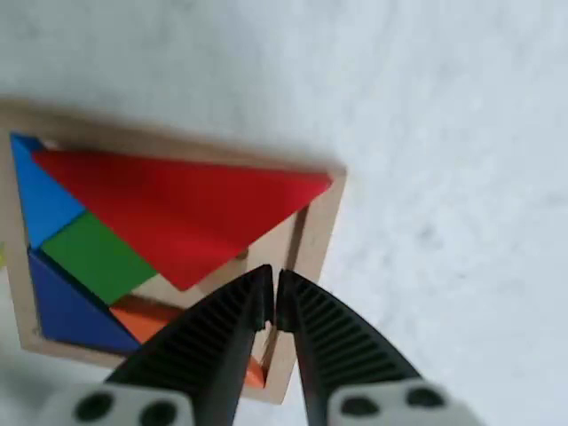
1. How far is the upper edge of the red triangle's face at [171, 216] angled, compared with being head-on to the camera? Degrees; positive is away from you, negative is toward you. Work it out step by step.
Normal (right, down, forward): (-0.07, 0.29, -0.96)
Result: -18
